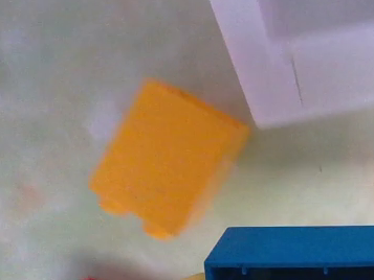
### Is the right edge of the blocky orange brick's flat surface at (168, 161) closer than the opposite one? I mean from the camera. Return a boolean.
True

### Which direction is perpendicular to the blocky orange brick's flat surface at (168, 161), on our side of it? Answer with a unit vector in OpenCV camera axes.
[-0.29, 0.02, -0.96]

